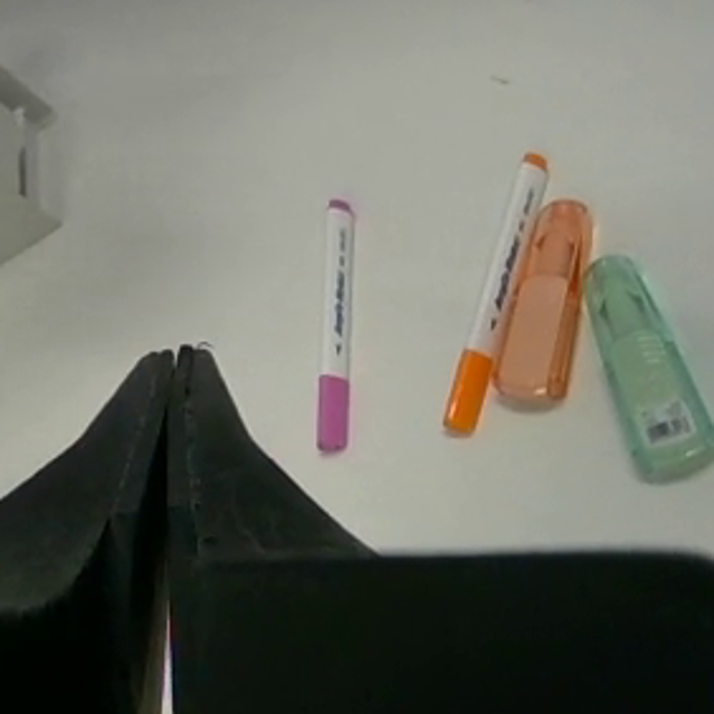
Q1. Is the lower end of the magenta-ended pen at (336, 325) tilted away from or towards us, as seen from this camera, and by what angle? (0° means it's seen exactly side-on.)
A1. towards by 31°

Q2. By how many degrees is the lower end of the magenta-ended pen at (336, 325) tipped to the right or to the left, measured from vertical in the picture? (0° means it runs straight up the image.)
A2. left by 3°

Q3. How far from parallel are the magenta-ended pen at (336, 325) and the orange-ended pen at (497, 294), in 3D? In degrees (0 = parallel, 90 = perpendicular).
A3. 19°

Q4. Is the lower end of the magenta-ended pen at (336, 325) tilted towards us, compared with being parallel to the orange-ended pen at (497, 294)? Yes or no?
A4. yes

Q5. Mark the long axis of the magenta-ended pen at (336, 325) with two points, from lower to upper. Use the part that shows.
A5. (331, 452) and (342, 201)

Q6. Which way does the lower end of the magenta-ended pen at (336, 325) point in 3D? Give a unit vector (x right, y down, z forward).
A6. [-0.03, 0.88, -0.48]

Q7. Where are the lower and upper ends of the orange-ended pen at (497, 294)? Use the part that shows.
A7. (454, 433) and (539, 153)

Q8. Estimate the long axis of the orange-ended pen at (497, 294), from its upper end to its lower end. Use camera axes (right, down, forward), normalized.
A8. [-0.32, 0.89, -0.32]

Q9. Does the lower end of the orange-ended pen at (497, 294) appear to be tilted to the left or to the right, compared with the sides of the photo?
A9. left

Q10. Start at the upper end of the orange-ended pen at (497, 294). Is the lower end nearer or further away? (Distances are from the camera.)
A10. nearer

